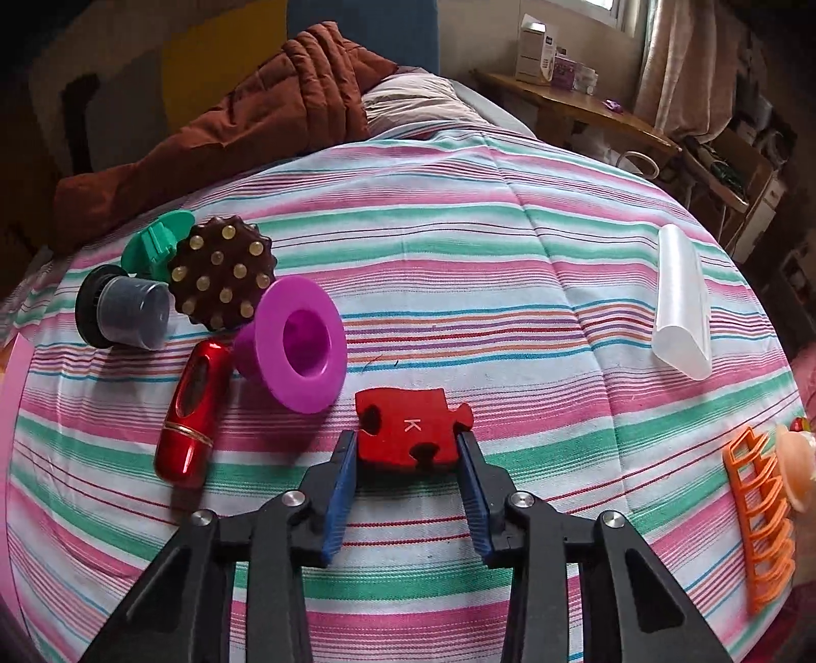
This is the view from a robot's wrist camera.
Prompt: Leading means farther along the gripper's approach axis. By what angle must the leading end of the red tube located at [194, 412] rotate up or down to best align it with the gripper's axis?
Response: turn it 43° down

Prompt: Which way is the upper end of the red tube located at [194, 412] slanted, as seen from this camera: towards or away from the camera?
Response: away from the camera

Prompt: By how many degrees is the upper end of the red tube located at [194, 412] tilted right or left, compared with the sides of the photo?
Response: 16° right

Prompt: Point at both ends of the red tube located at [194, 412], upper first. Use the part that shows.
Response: [218, 340] and [176, 486]

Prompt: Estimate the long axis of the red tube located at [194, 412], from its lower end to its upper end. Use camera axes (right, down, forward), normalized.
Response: x=0.03, y=-0.80, z=0.60

